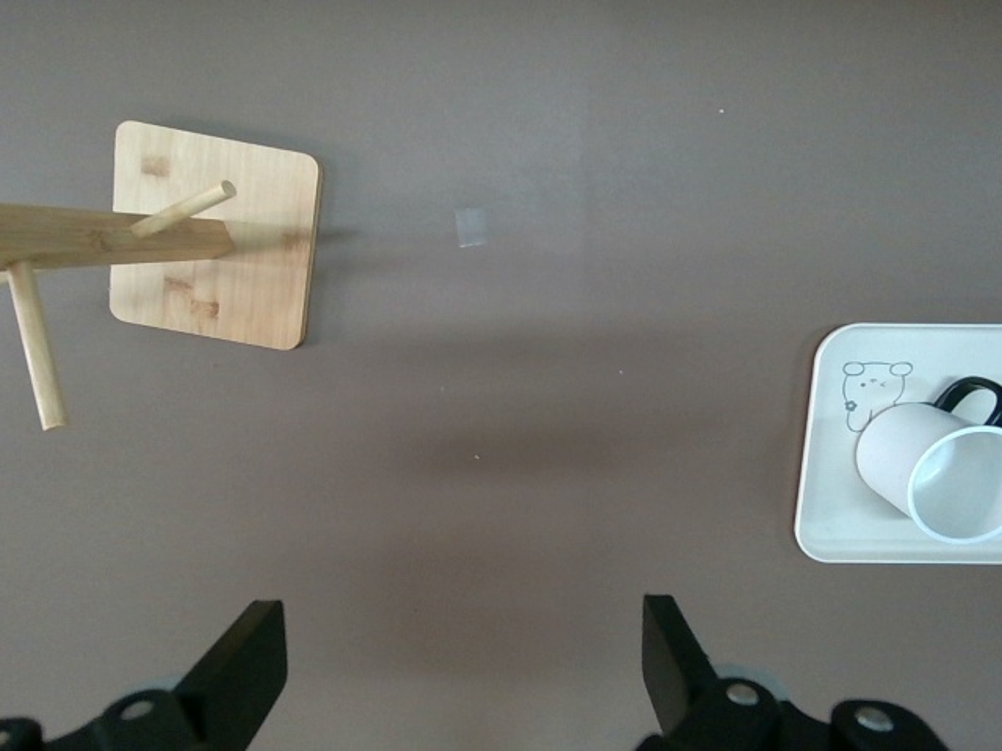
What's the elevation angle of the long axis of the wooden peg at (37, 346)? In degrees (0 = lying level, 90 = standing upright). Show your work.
Ends: upper (17, 262); lower (56, 427)
Axis, lower to upper (right, down, forward): x=-0.24, y=-0.97, z=0.02
Up: x=-0.02, y=0.20, z=-0.98
Result: 12 degrees
